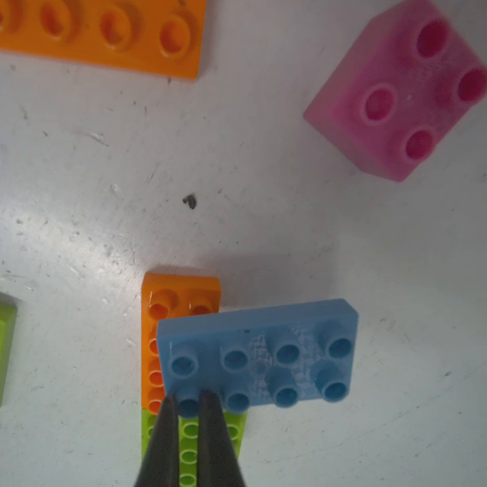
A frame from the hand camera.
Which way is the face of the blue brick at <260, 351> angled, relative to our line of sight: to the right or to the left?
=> to the right
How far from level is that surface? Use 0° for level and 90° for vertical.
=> 8°
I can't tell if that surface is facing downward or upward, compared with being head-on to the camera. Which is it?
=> downward
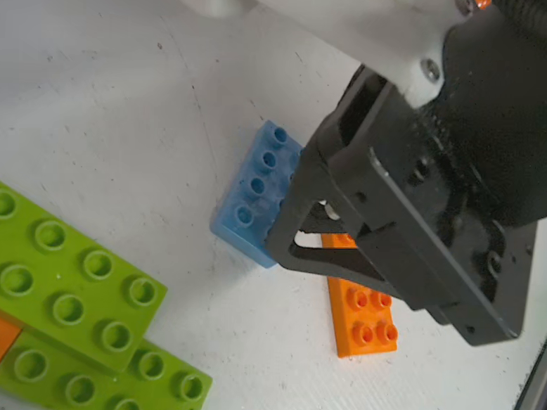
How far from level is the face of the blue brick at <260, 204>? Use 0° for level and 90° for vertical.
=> 3°
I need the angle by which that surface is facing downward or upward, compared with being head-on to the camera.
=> 25° upward
